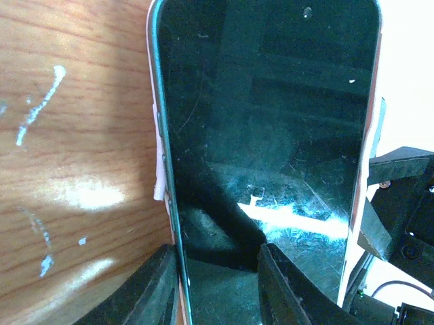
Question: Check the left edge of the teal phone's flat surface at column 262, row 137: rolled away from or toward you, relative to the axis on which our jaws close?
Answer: Toward.

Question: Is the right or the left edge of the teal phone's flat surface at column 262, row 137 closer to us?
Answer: Left.

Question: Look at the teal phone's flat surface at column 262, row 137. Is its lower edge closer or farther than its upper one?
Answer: Farther.

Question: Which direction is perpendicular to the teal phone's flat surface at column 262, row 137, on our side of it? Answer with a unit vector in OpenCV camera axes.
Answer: (0.20, 0.24, -0.95)

